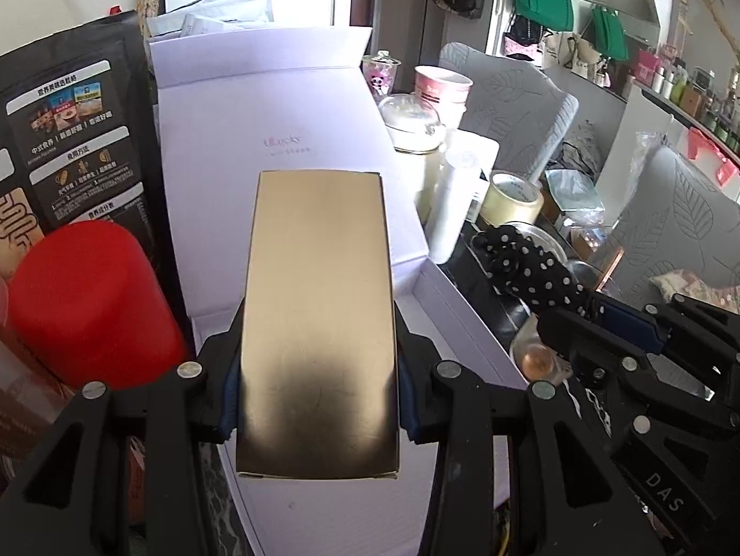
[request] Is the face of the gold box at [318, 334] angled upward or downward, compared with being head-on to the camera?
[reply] upward
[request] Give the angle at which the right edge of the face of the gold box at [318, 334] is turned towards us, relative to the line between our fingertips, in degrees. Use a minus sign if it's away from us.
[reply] 0
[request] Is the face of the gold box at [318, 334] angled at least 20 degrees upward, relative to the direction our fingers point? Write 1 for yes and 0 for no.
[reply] 1
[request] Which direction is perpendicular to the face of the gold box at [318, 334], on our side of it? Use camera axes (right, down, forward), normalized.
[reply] x=0.17, y=-0.33, z=-0.93
